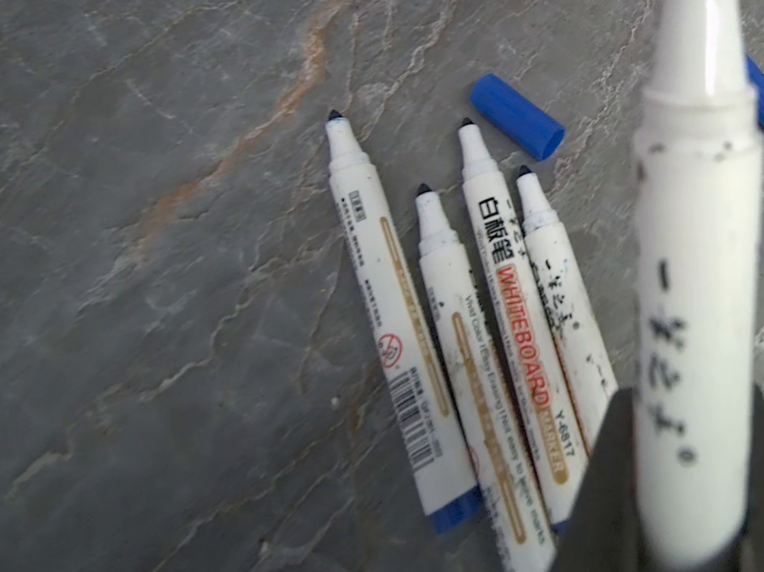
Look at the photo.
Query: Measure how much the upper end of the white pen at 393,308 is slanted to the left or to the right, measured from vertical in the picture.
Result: 16° to the left
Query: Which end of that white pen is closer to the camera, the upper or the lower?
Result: the lower end
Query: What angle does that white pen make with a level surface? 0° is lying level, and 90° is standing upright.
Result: 0°
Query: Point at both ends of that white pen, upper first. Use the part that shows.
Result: 334,110 and 457,524
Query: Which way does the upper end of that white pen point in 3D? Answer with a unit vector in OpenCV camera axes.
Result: [-0.31, -0.91, 0.27]
